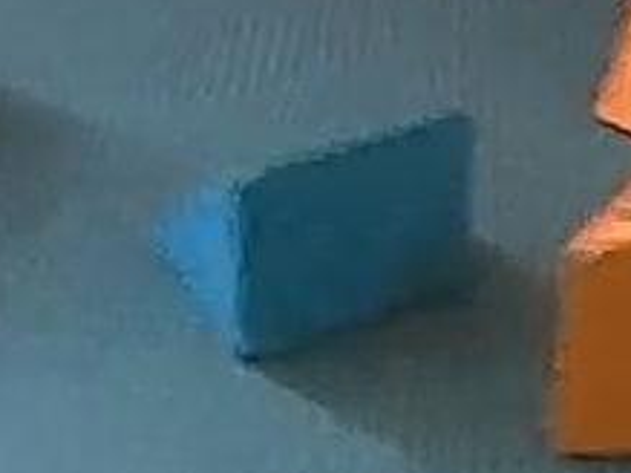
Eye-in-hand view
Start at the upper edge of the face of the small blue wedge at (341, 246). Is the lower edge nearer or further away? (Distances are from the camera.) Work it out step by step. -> Normal (right, down, forward): (0.47, 0.53, -0.70)
Result: Further away
